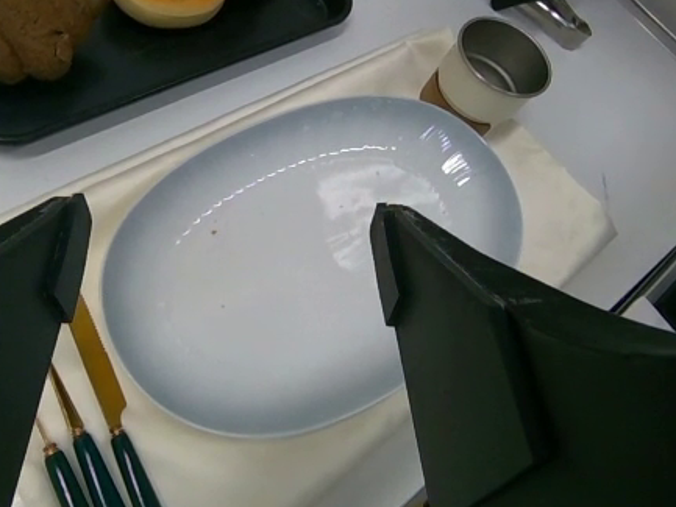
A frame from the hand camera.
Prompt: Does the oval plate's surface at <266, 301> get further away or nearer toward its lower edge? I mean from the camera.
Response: Nearer.

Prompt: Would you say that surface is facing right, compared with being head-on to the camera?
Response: Yep.

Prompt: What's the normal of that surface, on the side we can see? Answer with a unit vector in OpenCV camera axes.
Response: [0.38, -0.33, -0.86]

